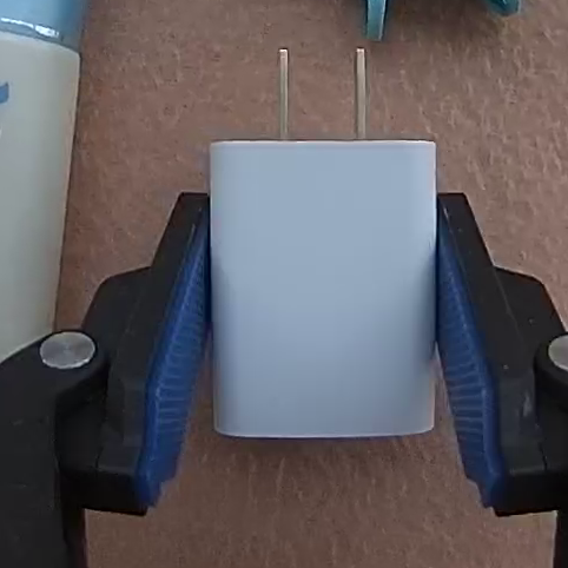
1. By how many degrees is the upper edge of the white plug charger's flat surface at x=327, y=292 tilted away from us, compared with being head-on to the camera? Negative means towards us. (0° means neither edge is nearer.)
-6
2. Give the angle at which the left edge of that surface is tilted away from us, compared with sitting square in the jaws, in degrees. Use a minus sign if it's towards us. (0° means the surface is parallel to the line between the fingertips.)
2
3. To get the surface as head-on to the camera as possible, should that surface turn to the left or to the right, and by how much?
turn it 1° to the right
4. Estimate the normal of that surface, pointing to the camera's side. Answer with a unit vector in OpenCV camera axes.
(-0.07, 0.09, -0.99)
